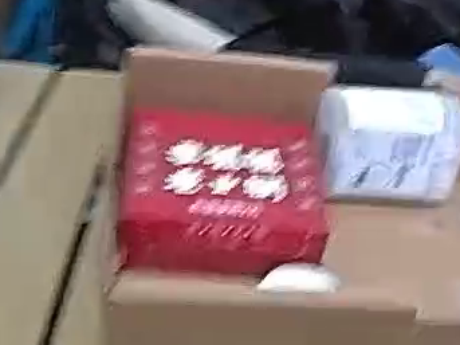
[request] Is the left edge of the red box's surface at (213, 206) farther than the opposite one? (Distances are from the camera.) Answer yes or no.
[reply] no
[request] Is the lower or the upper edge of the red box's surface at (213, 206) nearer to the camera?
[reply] lower
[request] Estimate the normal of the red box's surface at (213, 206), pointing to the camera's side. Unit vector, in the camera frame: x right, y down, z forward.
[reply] (0.16, -0.83, -0.54)
